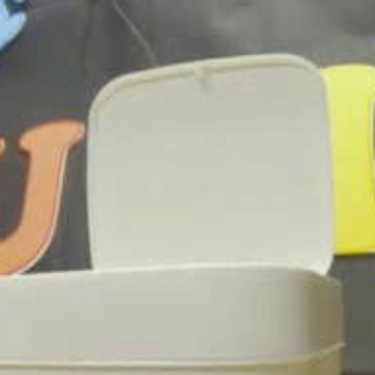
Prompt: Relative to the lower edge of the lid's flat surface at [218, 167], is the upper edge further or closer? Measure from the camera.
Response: Further

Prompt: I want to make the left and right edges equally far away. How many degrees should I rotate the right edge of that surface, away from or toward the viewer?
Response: Turn it away from the viewer by 17 deg

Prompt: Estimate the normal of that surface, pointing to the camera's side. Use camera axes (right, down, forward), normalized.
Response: (-0.34, -0.12, -0.93)

